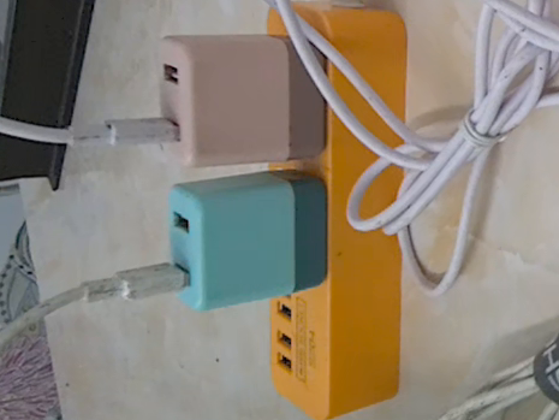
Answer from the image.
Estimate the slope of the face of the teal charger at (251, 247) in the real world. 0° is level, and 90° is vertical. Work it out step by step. Normal (right, down, forward): (0.40, 0.23, -0.89)
Up: (-0.91, 0.14, -0.40)
Result: 89 degrees
